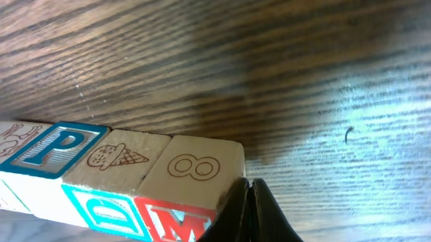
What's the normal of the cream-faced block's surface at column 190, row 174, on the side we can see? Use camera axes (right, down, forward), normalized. [-0.14, -0.76, -0.63]
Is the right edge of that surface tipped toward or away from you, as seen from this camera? toward
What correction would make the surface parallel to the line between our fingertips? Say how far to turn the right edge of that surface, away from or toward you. turn it away from me by 3 deg
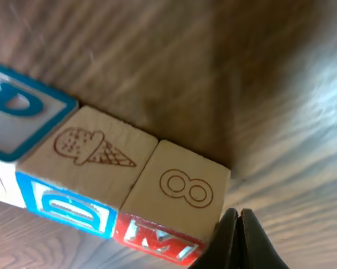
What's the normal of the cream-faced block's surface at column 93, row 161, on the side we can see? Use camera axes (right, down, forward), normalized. [0.17, -0.49, -0.85]
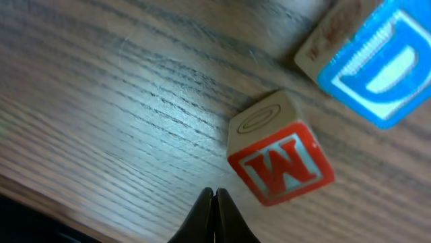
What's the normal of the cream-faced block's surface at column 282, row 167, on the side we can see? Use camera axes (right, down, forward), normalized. [-0.13, 0.45, -0.88]
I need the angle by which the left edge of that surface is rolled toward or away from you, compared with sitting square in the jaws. away by 7 deg
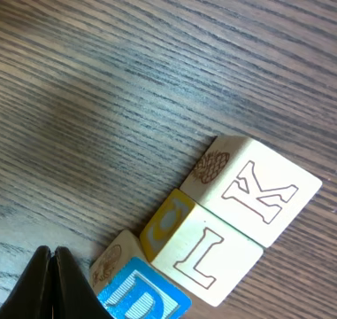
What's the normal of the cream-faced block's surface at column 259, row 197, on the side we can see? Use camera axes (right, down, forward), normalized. [0.24, 0.10, -0.97]
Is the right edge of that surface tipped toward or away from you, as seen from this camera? away
